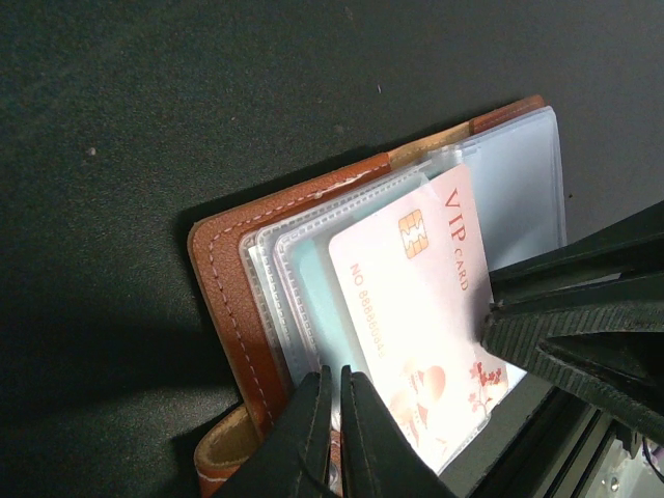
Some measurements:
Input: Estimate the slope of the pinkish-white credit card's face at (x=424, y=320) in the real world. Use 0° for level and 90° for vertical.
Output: 5°
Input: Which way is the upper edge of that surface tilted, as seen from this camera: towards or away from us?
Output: towards us
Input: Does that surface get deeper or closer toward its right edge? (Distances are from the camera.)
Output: deeper
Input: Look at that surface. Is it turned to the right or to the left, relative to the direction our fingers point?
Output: to the right
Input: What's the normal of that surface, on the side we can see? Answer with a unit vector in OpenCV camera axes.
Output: (0.59, 0.11, -0.80)
